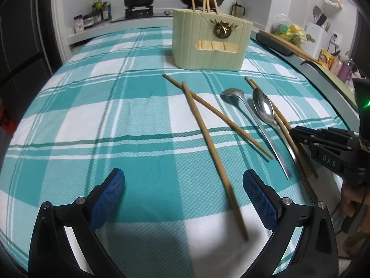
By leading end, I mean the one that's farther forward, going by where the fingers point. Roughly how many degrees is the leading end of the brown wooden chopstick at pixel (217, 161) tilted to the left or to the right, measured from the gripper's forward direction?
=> left by 17 degrees
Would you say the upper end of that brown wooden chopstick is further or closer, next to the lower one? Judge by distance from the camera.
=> further
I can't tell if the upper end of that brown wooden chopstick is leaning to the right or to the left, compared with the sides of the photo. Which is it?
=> left
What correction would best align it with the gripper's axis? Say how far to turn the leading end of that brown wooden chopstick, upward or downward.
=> turn it down by 35 degrees
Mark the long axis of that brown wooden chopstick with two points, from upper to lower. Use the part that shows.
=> (181, 82) and (247, 240)
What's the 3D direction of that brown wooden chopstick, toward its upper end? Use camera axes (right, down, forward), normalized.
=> (-0.26, -0.79, 0.55)
